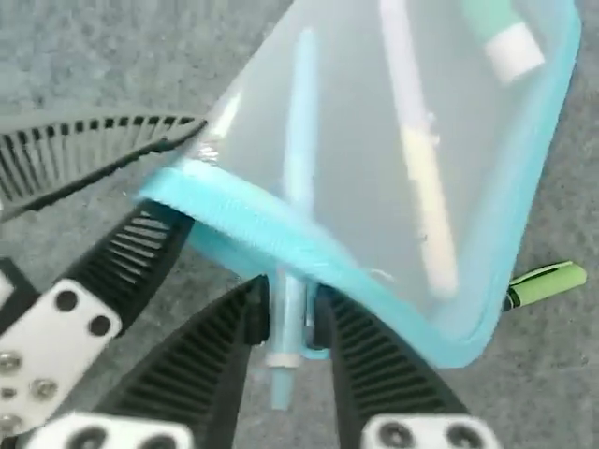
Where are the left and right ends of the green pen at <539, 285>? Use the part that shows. <499, 302> and <583, 268>
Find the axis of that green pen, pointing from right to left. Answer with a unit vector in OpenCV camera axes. (-0.94, 0.33, -0.13)
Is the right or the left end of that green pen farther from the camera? right
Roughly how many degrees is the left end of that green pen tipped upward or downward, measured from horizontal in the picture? 22 deg down
